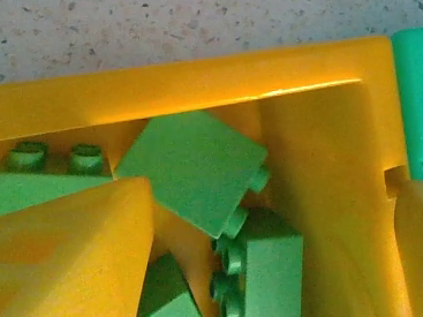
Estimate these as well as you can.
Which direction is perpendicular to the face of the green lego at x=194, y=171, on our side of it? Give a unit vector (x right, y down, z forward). x=0.12, y=0.07, z=-0.99
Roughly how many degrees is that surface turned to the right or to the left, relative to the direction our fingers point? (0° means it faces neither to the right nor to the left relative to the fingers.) 19° to the right
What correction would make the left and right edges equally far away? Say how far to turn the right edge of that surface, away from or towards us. Turn it 5° towards us
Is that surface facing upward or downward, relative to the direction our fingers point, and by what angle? 38° upward
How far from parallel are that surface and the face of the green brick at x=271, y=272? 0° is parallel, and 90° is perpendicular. 9°
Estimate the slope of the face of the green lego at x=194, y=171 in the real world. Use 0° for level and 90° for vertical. 9°
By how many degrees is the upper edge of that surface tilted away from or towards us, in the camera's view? 6° towards us
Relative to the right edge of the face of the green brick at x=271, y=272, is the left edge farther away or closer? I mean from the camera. Closer
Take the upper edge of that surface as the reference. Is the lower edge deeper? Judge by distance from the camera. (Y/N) Y
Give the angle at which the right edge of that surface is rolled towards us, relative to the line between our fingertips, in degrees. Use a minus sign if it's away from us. -20
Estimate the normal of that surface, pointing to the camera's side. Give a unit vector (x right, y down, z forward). x=0.20, y=0.19, z=-0.96
